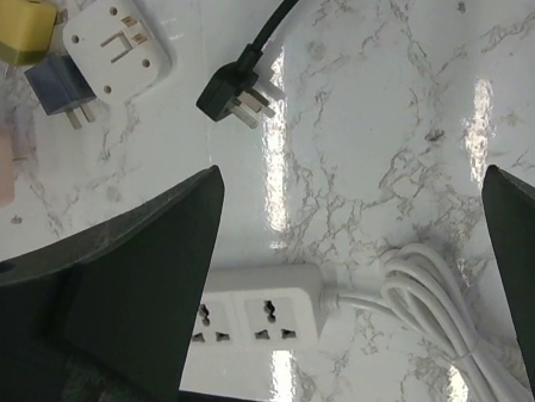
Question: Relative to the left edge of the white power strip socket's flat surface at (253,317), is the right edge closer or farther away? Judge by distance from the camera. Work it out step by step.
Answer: Normal (right, down, forward): [-0.32, 0.35, -0.88]
Result: Closer

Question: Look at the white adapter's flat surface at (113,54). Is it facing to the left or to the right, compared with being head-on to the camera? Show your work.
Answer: Normal (right, down, forward): [-0.31, 0.35, -0.88]
Result: To the left

